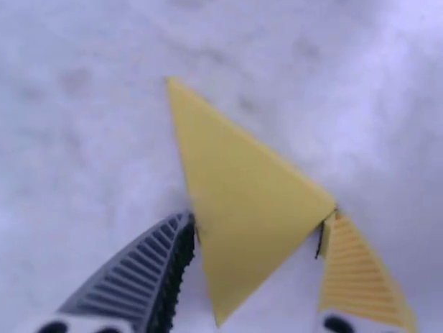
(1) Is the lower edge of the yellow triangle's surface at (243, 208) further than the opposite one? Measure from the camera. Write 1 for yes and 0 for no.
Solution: 1
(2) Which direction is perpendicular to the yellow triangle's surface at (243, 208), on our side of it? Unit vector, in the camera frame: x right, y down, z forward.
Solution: [-0.02, 0.37, -0.93]
